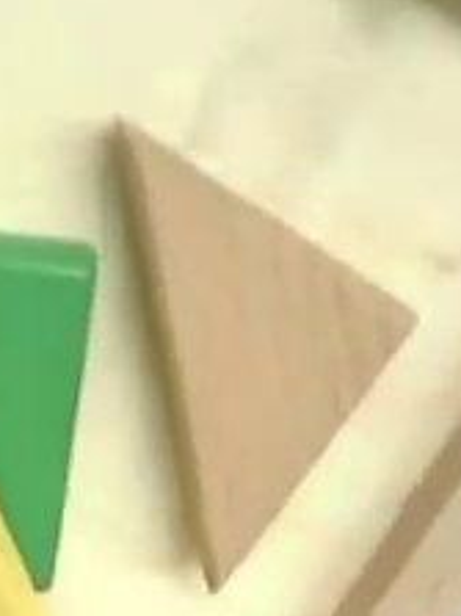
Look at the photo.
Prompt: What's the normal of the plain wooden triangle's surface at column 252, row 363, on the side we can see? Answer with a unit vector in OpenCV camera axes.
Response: (0.18, 0.25, -0.95)

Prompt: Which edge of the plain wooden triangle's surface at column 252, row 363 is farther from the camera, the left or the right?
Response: right

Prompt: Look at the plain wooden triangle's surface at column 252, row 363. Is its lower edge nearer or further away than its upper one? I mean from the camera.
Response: further away

